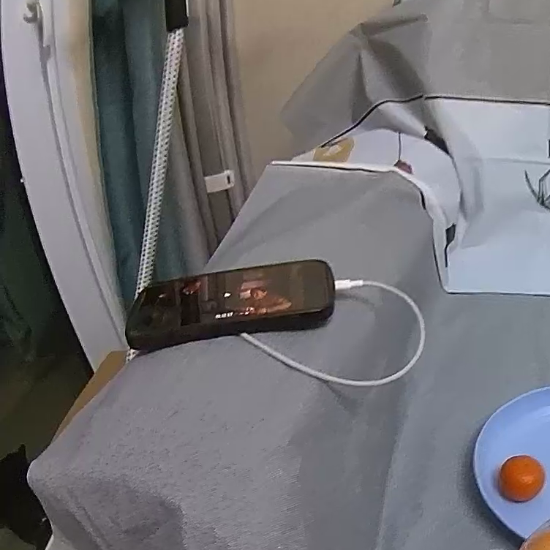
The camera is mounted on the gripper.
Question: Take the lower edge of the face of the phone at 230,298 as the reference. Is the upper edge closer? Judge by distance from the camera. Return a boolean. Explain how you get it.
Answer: Normal (right, down, forward): [-0.11, -0.85, -0.51]
Result: false

